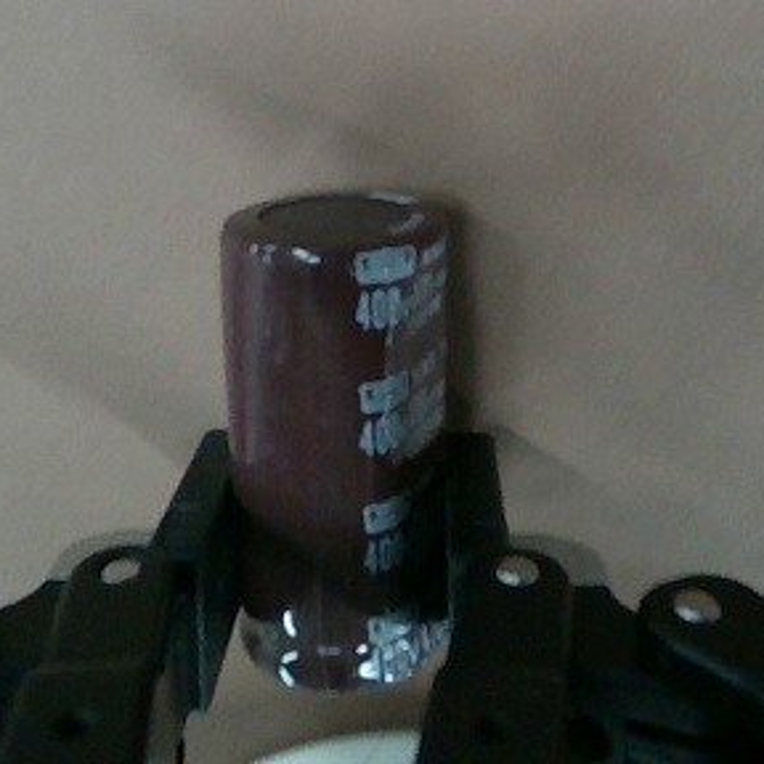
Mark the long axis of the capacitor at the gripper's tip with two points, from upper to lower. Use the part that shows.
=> [331, 194] and [337, 688]
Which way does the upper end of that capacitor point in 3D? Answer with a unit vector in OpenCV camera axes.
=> x=-0.01, y=-0.94, z=-0.35
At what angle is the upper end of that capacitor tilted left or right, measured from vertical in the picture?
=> 1° left
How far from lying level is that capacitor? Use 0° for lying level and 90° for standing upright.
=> 7°
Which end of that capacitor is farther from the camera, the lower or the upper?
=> lower
